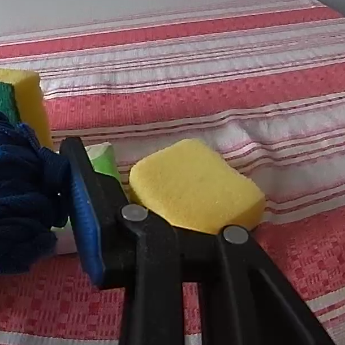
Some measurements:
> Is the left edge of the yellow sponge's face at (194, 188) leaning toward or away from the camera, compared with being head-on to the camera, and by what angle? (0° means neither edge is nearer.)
4 degrees toward
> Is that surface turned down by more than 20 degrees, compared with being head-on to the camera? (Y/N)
N
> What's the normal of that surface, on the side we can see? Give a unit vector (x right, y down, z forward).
x=0.00, y=-0.73, z=-0.68
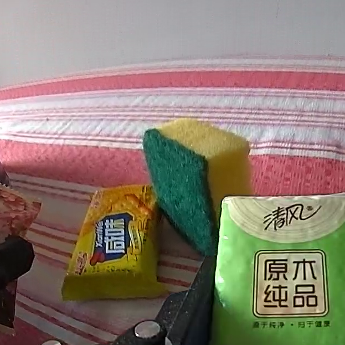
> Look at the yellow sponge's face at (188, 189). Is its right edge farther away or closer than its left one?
closer
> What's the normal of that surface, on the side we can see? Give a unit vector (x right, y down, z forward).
x=-0.78, y=0.45, z=-0.44
